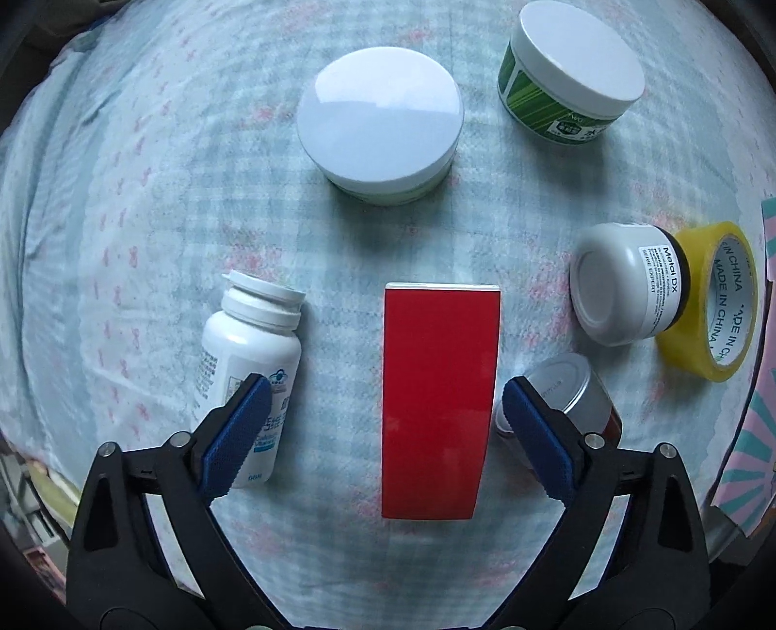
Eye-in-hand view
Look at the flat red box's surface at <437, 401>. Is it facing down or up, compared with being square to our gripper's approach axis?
Up.

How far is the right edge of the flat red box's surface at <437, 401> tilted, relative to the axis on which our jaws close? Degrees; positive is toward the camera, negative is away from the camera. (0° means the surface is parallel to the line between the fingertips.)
9

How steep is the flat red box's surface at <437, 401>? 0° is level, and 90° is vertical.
2 degrees.

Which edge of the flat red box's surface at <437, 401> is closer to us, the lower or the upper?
Upper.

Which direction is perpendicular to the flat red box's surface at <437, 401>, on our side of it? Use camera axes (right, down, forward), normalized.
[-0.14, 0.08, -0.99]

